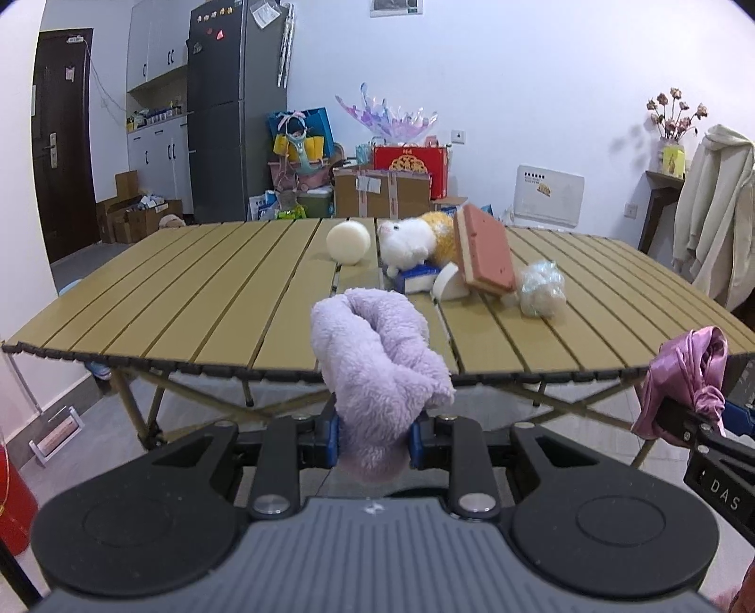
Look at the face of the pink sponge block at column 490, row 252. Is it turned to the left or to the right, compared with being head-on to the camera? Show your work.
Normal (right, down, forward): (0.55, -0.30, -0.78)
Result: right
